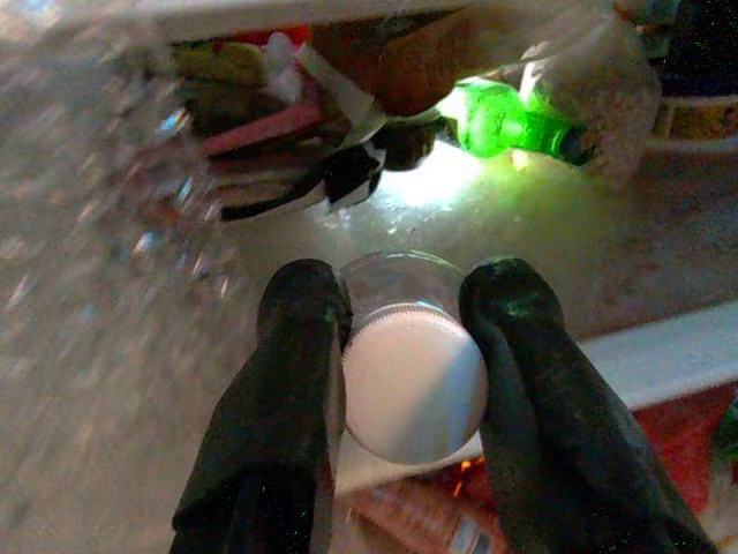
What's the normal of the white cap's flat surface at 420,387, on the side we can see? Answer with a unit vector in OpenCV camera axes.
[-0.05, 0.00, -1.00]

